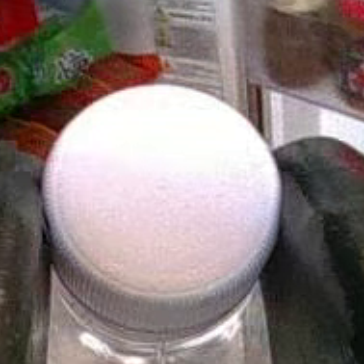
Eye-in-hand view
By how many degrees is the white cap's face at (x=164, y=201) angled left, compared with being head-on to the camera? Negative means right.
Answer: -2
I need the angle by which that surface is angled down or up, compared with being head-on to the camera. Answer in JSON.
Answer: {"direction": "up", "degrees": 21}
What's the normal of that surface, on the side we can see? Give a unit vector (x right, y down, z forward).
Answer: x=0.06, y=-0.38, z=-0.92
